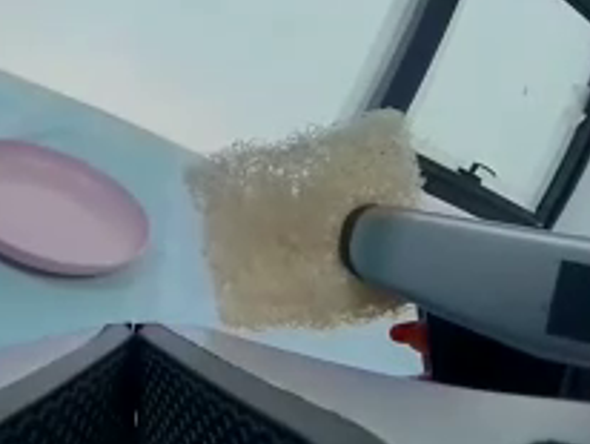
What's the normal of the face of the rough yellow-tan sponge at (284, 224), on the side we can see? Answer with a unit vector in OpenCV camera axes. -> x=-0.15, y=0.09, z=-0.98
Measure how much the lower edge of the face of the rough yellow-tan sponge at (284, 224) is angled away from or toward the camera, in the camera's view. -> Away by 6°
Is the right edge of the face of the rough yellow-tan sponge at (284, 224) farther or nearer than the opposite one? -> Nearer
